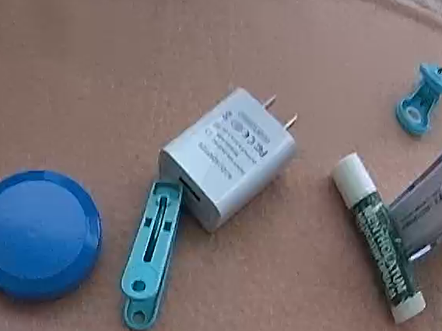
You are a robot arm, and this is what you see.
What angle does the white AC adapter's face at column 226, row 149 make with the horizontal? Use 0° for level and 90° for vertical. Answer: 1°
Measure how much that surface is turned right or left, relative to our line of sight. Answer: 14° right
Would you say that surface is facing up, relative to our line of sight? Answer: yes
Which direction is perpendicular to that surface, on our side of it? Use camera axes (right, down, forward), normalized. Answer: x=0.20, y=-0.45, z=-0.87
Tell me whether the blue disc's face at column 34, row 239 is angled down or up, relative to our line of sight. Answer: up
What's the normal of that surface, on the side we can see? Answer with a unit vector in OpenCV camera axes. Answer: x=0.24, y=-0.43, z=-0.87
